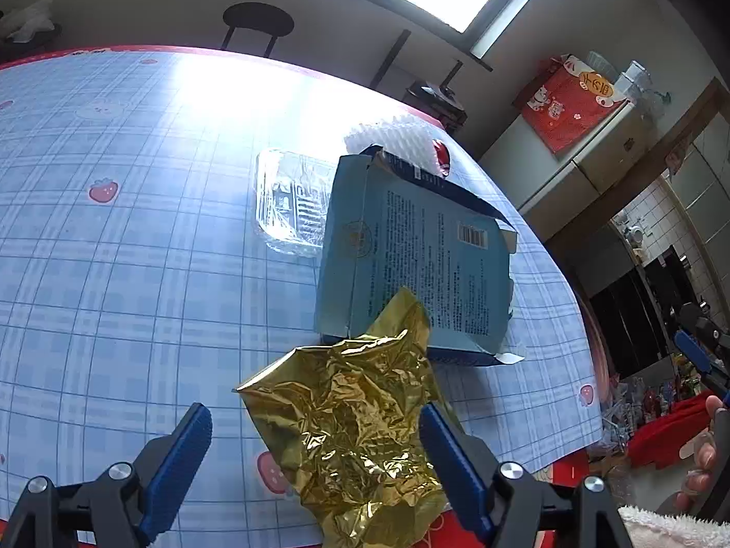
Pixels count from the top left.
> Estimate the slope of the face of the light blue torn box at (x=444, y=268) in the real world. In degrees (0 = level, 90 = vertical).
23°
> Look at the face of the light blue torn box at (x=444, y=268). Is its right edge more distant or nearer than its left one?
More distant
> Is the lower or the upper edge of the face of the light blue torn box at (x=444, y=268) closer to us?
The lower edge
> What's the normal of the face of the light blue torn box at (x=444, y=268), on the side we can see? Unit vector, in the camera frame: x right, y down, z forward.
x=0.47, y=-0.18, z=-0.86
